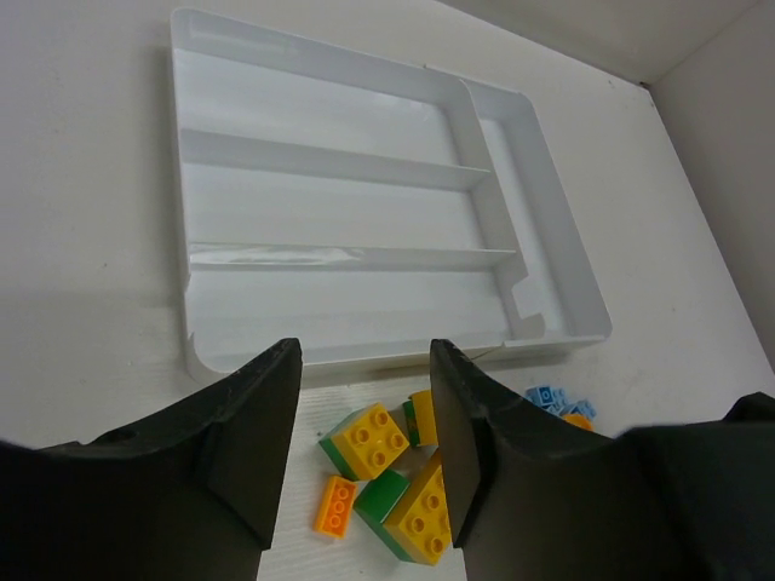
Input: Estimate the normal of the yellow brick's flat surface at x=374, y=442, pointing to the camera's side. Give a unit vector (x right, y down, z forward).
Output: x=0.47, y=-0.38, z=-0.80
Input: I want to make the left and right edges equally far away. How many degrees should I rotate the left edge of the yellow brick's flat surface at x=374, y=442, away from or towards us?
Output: turn it 27° away from us
